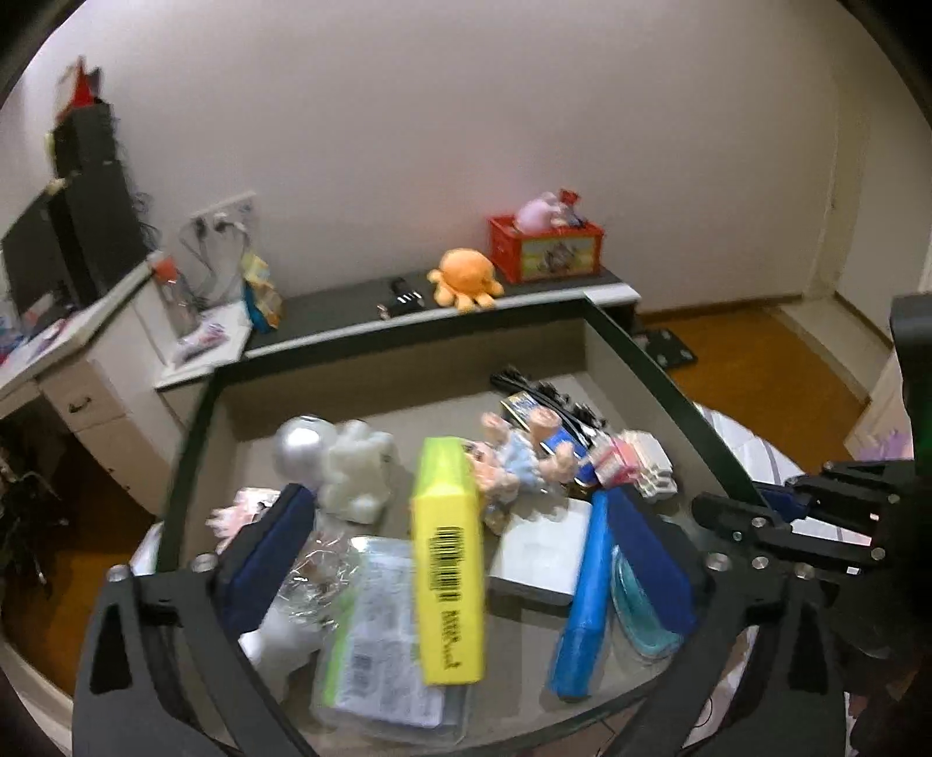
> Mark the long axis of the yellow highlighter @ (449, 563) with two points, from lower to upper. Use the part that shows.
(453, 686) and (445, 437)
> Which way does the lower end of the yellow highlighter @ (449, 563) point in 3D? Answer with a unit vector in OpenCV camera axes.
[0.05, 0.77, -0.64]
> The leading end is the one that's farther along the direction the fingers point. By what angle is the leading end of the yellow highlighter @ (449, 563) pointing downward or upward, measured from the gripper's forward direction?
Up by 36°.
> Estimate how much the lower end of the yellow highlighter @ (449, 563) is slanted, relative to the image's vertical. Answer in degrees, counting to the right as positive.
2
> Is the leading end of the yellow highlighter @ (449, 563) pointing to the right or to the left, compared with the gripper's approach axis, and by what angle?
Left by 2°.
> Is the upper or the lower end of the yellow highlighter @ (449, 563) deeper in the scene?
Upper.
